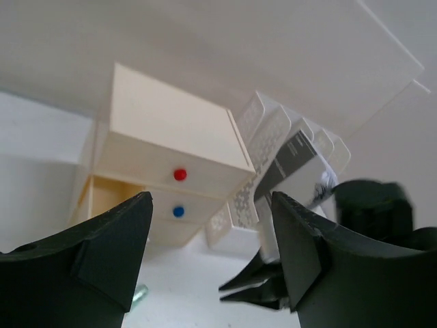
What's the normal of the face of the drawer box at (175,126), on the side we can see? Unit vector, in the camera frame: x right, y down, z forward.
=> (0.53, -0.66, -0.54)
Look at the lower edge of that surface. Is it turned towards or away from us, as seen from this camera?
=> towards us
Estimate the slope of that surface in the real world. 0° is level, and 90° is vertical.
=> 0°
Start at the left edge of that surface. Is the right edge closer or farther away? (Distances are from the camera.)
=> farther away
